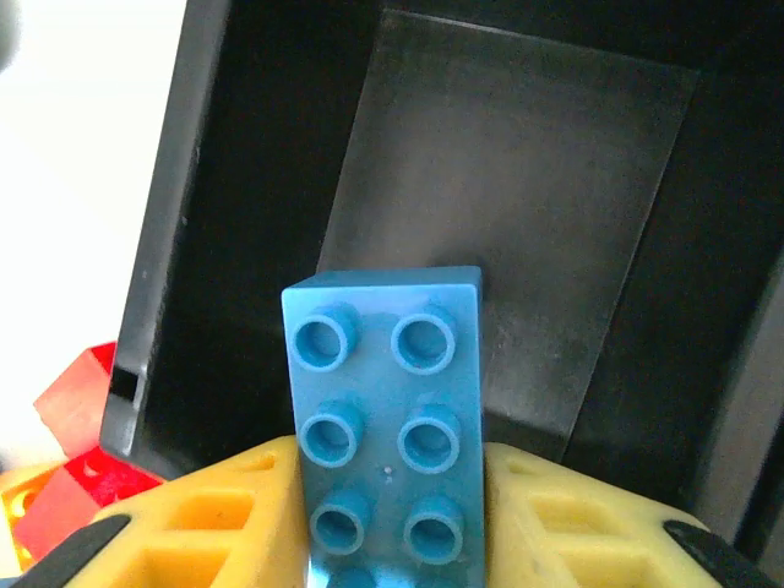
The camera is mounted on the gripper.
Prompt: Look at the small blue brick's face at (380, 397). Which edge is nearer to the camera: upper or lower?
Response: the upper edge

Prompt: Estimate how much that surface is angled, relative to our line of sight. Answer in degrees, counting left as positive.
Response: 12

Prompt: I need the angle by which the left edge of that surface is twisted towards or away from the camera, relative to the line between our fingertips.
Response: away from the camera by 9 degrees

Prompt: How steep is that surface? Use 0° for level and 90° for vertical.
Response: 6 degrees

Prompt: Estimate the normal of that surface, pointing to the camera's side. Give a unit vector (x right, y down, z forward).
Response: [-0.17, 0.15, -0.97]

